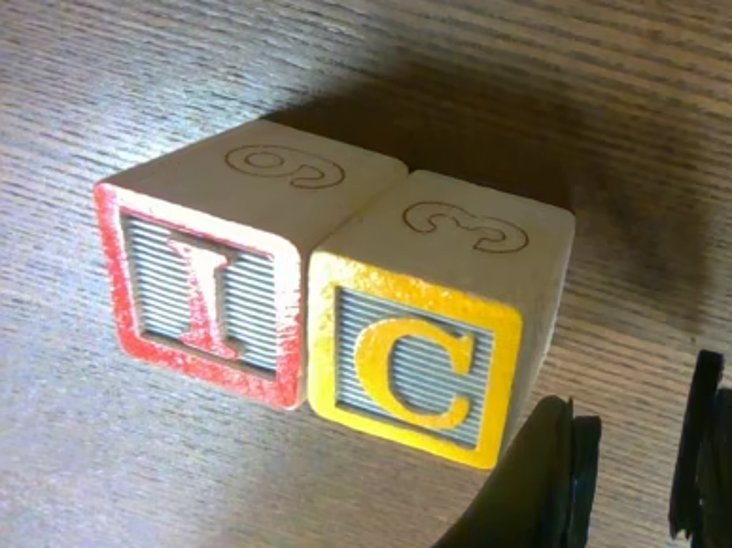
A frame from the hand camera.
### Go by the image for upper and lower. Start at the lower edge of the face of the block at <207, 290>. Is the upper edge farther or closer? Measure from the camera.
closer

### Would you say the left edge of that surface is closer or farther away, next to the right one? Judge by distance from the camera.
farther away

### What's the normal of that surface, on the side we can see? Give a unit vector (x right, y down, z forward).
(-0.48, 0.47, -0.74)

